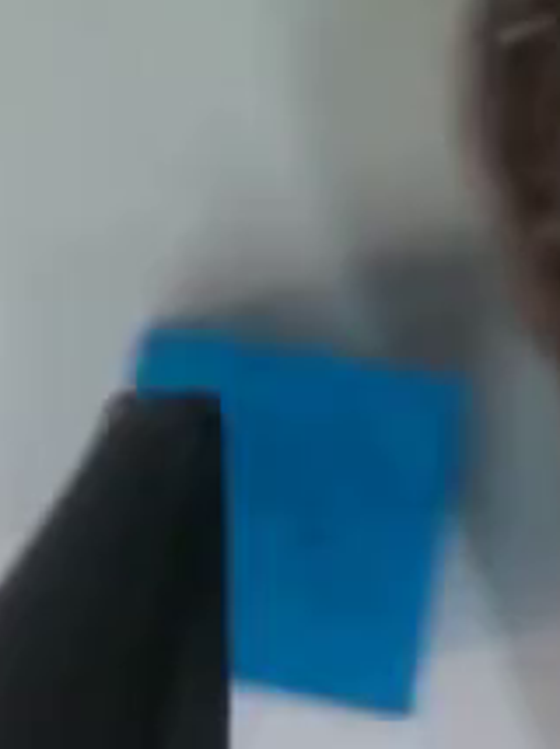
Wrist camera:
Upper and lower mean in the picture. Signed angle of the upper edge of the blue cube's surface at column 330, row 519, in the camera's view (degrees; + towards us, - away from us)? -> 4
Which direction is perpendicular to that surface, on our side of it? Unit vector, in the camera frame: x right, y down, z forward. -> x=-0.01, y=0.01, z=-1.00
